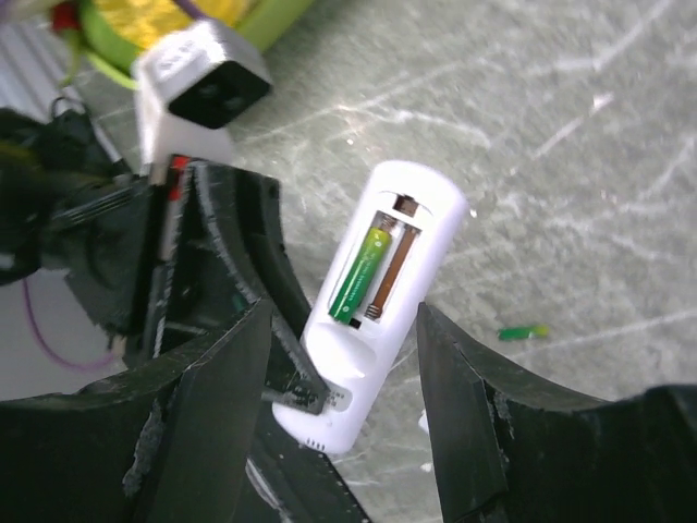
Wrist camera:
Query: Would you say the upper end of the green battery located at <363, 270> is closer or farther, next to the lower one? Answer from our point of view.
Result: Closer.
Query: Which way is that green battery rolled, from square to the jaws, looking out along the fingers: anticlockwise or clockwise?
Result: Clockwise.
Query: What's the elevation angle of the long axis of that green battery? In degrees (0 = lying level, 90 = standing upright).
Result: 8 degrees.
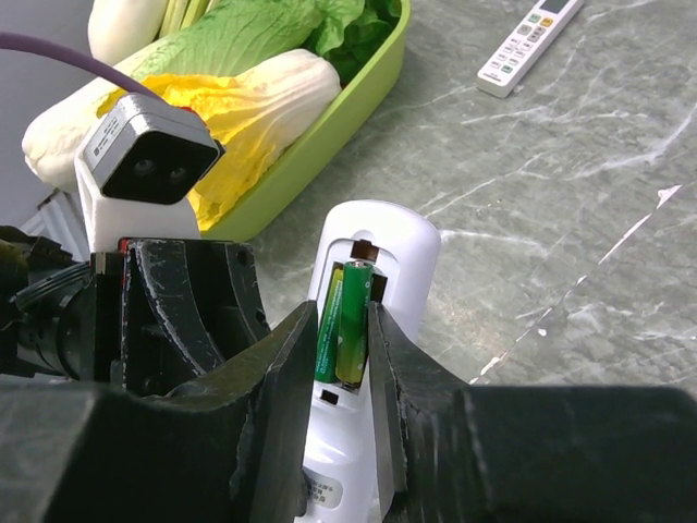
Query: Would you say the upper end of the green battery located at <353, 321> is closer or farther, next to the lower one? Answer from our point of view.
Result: Closer.
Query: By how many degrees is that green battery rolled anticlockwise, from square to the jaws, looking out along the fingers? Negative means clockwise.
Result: -4
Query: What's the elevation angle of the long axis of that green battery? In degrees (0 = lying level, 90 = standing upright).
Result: 28 degrees.
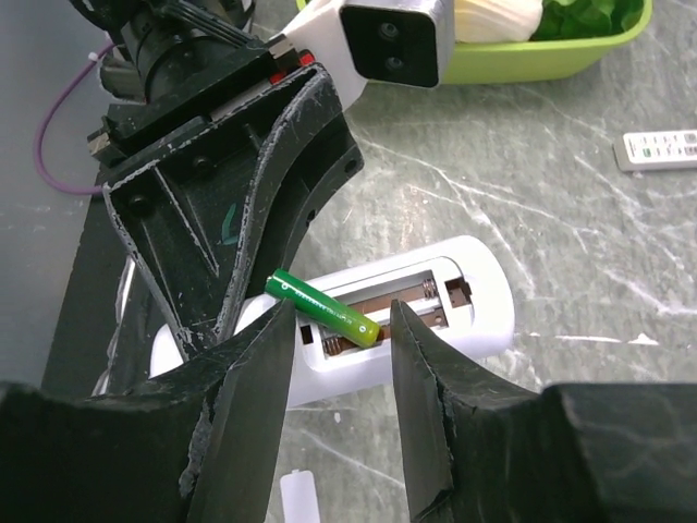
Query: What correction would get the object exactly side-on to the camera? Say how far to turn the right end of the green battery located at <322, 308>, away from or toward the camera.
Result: Turn it away from the camera by 7 degrees.
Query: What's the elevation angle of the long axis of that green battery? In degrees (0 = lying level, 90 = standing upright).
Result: 1 degree.
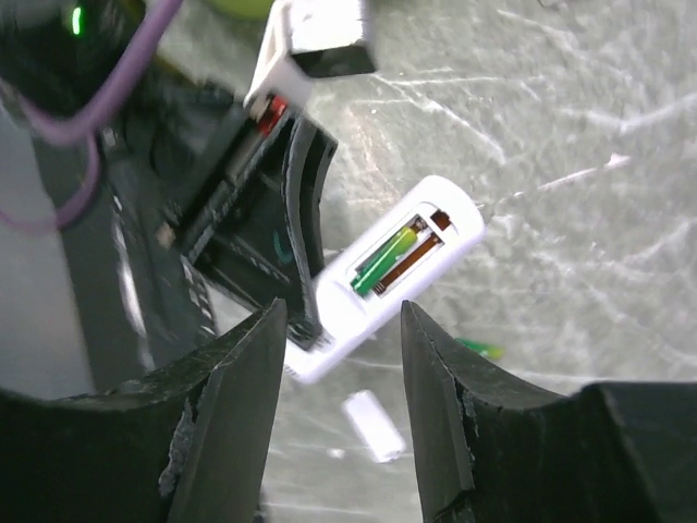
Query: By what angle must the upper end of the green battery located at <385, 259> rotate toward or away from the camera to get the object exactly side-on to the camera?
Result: Turn it away from the camera by 7 degrees.
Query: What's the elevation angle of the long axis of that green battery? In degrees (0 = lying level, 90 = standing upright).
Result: 16 degrees.
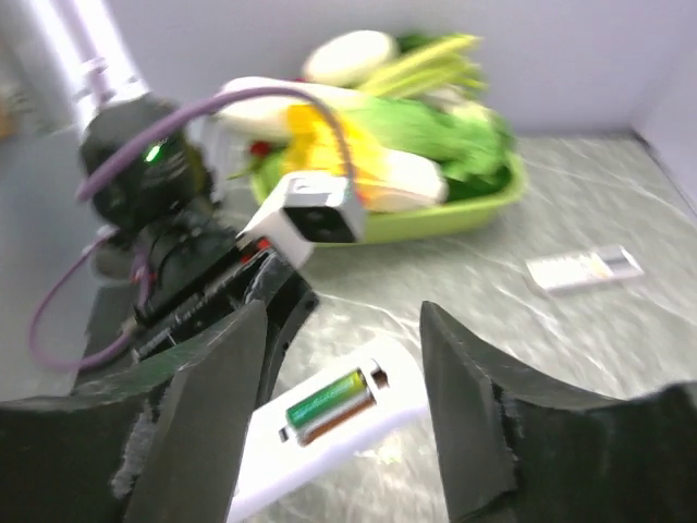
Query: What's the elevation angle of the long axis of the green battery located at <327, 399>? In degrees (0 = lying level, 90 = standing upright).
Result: 20 degrees.
